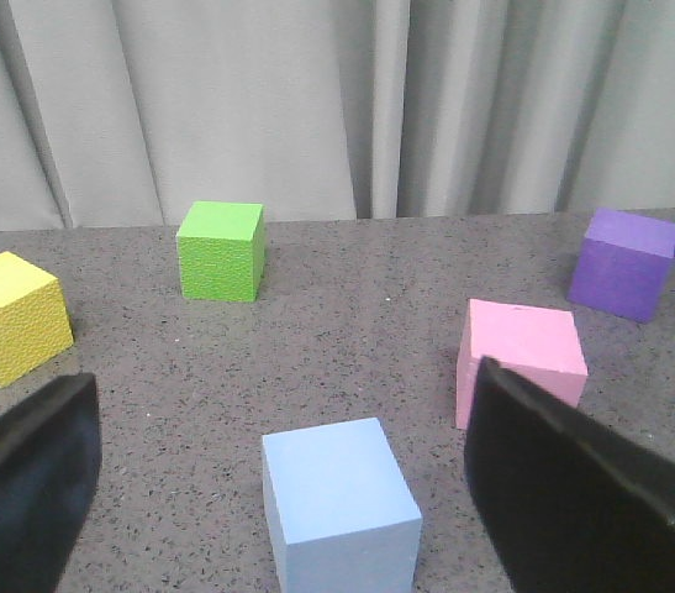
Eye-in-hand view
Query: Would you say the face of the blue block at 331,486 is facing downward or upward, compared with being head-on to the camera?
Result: up
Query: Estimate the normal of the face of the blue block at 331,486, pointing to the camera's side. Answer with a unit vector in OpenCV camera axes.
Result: (0.04, -0.82, -0.58)
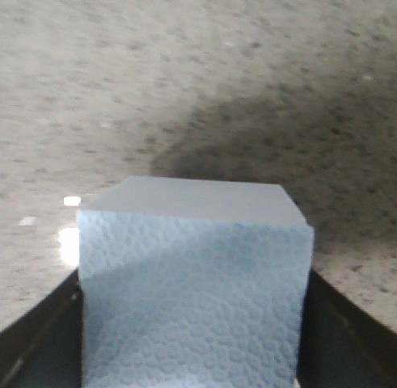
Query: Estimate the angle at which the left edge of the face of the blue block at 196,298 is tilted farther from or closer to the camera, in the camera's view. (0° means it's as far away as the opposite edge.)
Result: 6° farther
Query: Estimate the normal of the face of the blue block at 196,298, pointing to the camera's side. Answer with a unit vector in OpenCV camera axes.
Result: (-0.08, 0.18, -0.98)
